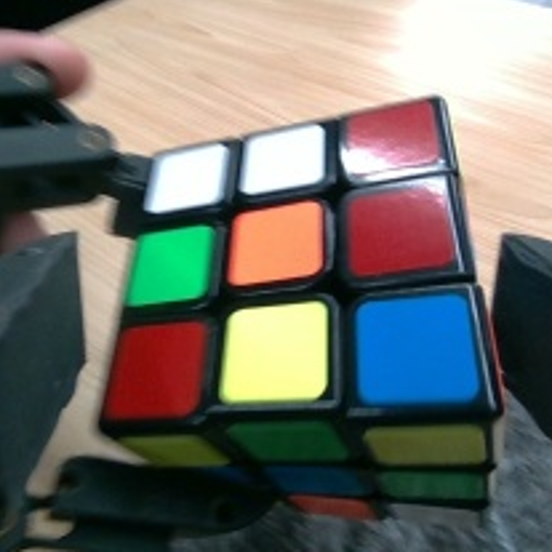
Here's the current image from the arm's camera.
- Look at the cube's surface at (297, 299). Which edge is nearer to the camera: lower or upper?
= Lower.
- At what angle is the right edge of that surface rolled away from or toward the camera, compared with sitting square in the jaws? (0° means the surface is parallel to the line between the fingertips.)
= Toward by 20°.
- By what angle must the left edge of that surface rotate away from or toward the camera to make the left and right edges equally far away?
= Turn it toward the camera by 17°.
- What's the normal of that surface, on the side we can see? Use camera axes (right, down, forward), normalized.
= (-0.28, -0.55, -0.79)
